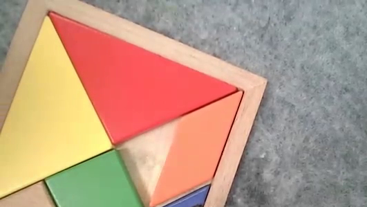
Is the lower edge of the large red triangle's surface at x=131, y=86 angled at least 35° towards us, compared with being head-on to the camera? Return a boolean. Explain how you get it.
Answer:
Normal (right, down, forward): [0.03, -0.20, -0.98]
Result: False
